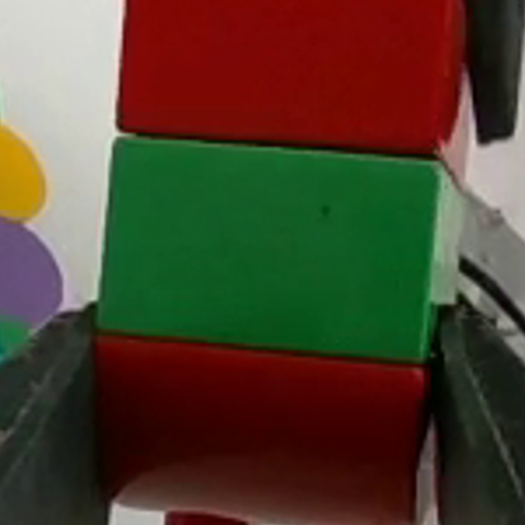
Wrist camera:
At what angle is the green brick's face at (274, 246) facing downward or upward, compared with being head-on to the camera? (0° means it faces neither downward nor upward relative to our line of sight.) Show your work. Normal (right, down, forward): [-0.17, 0.04, -0.99]
Result: Down by 1°
